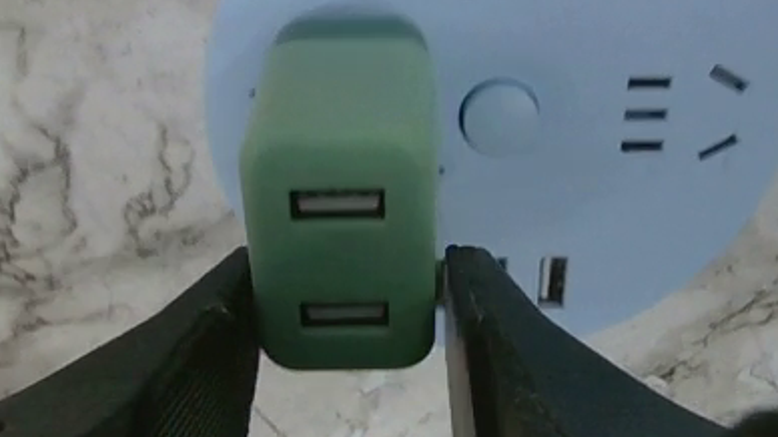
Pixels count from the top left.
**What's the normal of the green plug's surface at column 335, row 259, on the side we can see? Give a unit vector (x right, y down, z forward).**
[-0.01, 0.50, -0.87]

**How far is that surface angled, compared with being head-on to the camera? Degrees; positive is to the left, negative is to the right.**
4

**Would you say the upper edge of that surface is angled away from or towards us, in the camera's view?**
Towards.

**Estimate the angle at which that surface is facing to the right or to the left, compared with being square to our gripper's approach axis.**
1 degree left.

